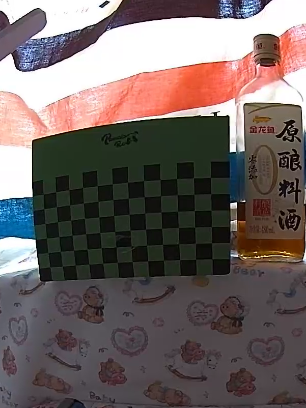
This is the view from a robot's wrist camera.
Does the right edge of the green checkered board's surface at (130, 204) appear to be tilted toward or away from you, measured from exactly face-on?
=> Toward
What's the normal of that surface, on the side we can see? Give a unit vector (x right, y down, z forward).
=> x=-0.18, y=0.02, z=-0.98
